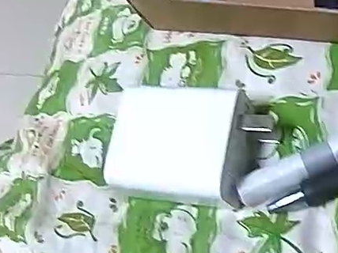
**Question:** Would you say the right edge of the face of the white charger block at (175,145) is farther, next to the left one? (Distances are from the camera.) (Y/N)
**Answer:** N

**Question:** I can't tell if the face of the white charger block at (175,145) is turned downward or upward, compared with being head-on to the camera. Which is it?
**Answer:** Upward.

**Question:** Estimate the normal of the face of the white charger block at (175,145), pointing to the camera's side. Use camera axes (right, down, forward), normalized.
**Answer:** [-0.44, -0.37, -0.82]

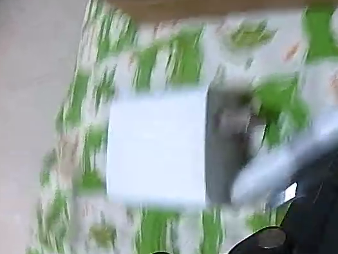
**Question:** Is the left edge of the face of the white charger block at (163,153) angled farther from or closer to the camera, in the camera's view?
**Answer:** Farther from the camera.

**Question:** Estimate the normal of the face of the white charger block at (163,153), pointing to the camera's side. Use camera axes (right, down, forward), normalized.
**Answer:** [-0.64, -0.18, -0.75]

